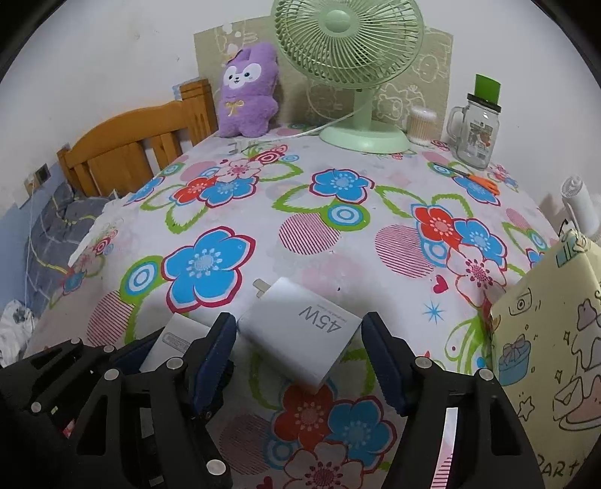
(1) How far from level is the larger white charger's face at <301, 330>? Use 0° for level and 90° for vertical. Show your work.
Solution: Normal (right, down, forward): [-0.05, -0.67, -0.74]
Up: [-0.04, -0.72, -0.69]
Result: 4°
